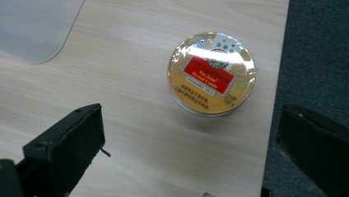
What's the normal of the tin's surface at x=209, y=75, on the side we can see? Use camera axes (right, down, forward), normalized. [-0.08, -0.23, -0.97]
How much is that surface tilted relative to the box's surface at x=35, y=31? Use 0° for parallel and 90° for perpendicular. 0°
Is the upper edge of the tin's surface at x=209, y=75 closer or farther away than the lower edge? farther away
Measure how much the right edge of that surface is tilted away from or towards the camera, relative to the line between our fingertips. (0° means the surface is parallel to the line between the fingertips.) 5° towards the camera
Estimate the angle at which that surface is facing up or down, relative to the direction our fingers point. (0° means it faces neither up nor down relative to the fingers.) 32° up
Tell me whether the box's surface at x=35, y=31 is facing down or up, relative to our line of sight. up
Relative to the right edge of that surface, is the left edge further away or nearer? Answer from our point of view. further away
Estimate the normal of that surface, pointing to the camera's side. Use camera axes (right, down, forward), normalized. [-0.08, -0.23, -0.97]
